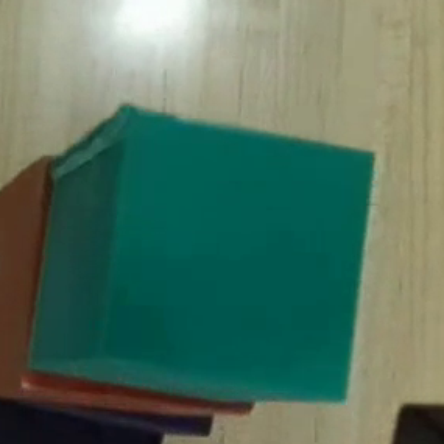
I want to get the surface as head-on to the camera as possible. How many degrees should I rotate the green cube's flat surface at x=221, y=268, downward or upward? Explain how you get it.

Normal (right, down, forward): x=0.38, y=-0.10, z=-0.92
Result: Turn it 4° downward

